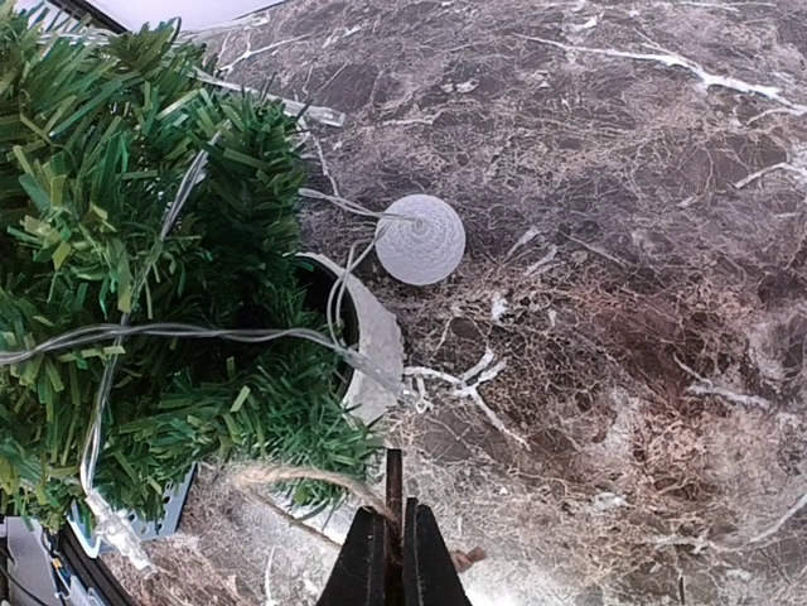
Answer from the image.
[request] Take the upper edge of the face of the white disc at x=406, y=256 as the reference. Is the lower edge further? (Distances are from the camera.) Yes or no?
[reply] yes
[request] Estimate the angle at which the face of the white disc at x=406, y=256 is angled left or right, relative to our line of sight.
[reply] 10° left
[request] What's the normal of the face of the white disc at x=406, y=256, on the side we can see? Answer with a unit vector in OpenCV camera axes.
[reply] [-0.17, 0.44, -0.88]
